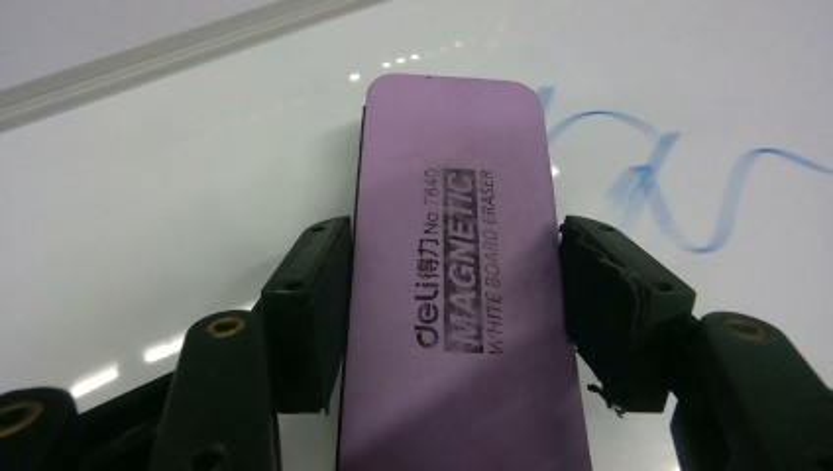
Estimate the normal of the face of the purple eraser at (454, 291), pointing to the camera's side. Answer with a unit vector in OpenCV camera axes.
(0.05, -0.41, -0.91)
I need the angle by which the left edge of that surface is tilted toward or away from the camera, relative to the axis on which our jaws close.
3 degrees toward the camera
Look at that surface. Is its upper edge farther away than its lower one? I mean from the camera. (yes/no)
yes
